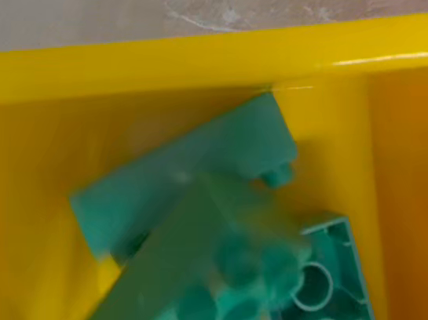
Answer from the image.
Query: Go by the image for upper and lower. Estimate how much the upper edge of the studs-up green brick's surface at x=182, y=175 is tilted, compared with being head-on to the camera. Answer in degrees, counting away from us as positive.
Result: -7
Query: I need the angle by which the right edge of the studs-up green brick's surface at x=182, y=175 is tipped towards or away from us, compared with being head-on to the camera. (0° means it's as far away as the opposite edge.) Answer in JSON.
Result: {"direction": "towards", "degrees": 3}
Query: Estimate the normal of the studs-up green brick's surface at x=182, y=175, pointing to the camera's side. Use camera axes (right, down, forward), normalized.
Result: (0.00, 0.10, -0.99)
